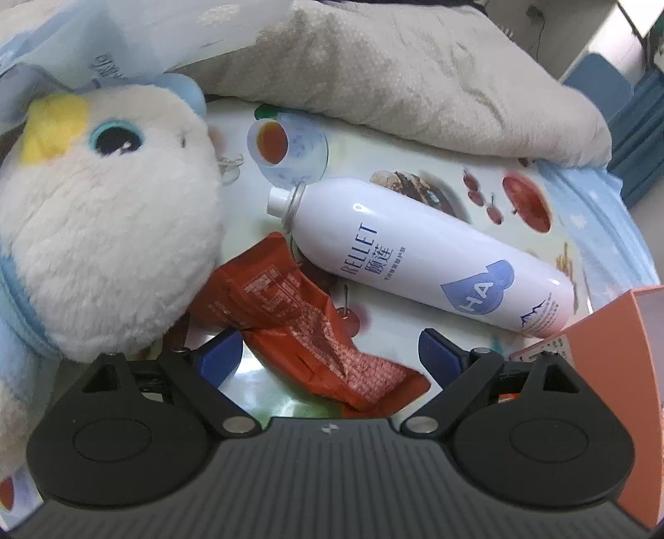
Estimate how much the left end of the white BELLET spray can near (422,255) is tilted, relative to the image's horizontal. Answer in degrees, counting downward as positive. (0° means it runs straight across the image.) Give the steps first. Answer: Ends: left (268,198); right (570,318)
Result: -22
